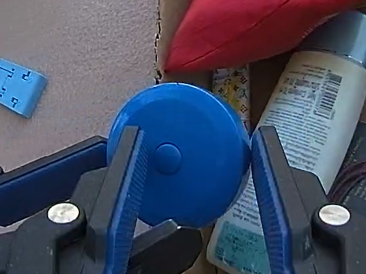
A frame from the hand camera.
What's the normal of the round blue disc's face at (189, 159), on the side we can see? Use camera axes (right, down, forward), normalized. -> [-0.19, 0.06, -0.98]
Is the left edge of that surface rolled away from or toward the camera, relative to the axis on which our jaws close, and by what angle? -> 9° away.
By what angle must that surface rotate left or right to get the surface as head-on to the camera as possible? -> Turn it 10° right.
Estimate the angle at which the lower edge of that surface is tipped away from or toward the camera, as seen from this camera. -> 7° away.
